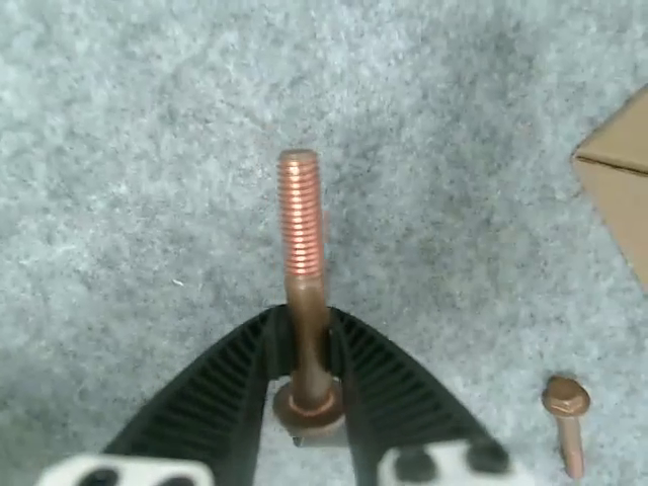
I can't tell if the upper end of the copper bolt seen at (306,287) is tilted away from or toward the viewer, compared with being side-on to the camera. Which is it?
toward

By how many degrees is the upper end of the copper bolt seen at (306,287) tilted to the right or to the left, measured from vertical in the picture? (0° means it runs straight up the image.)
3 deg left

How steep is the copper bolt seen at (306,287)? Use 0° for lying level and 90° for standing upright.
8 deg

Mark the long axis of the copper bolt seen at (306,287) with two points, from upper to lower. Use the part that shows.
(298,149) and (313,434)

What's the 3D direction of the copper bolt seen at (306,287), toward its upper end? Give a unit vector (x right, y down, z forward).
[-0.04, -0.97, -0.24]

